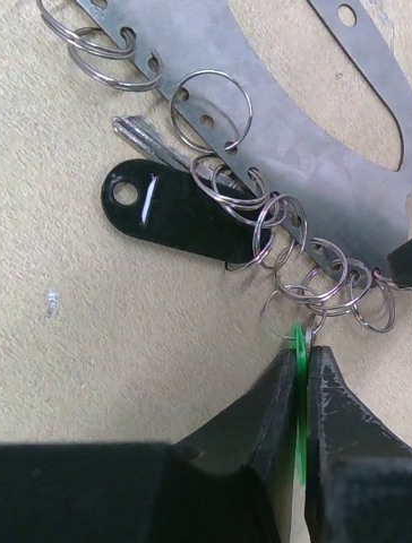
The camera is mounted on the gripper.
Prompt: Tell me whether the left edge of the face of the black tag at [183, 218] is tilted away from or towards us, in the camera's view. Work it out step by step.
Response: Normal (right, down, forward): (0.32, -0.05, -0.95)
Result: towards us

